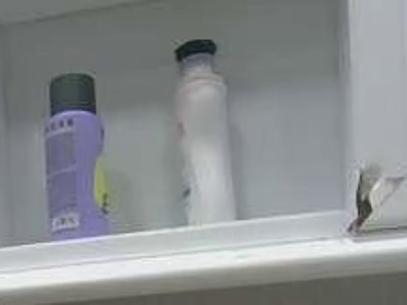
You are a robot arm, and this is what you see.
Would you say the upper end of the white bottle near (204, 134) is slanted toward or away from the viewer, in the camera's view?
Away
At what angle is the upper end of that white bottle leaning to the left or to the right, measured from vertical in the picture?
6° left
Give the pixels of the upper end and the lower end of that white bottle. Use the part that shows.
(195, 39) and (213, 222)
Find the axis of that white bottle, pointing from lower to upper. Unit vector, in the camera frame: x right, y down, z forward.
(-0.12, -0.93, 0.34)
